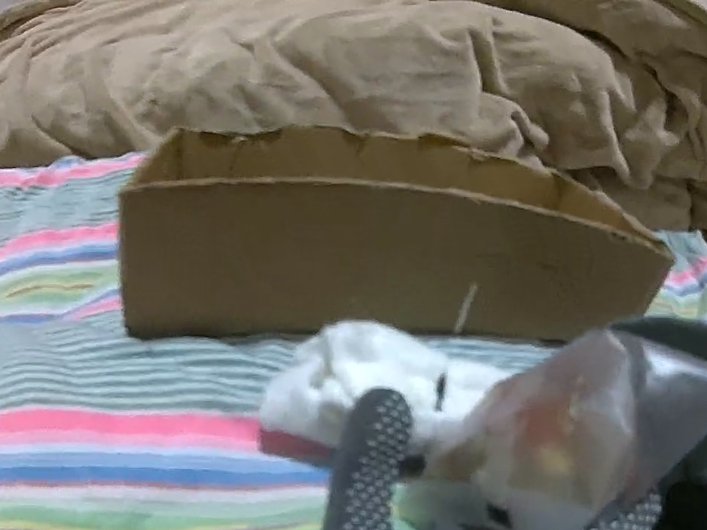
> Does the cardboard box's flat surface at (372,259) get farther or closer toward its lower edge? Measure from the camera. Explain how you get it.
Normal (right, down, forward): [0.16, 0.51, -0.85]
Result: Farther.
